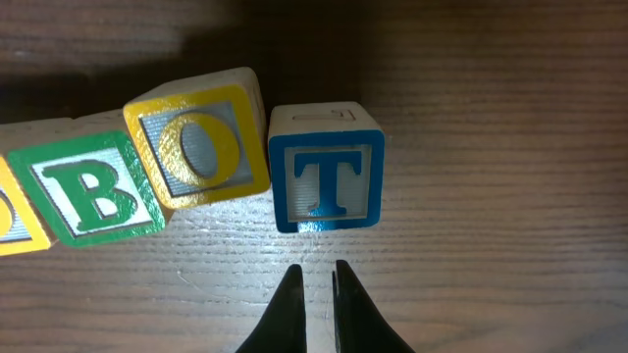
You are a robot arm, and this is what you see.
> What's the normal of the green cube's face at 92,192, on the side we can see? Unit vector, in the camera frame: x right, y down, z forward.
(0.09, 0.41, -0.91)
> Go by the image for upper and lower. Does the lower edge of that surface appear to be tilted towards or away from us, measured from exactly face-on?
away from us
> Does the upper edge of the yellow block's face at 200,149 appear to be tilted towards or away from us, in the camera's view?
towards us
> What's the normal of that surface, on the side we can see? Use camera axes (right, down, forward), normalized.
(0.09, 0.41, -0.91)
